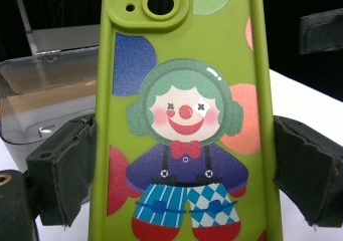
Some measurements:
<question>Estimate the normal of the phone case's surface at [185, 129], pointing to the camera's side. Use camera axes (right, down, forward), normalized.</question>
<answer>x=0.06, y=-0.18, z=-0.98</answer>
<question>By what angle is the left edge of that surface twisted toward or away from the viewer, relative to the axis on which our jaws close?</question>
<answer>1 degree toward</answer>
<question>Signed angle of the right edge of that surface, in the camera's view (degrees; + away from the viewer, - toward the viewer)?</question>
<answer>7</answer>
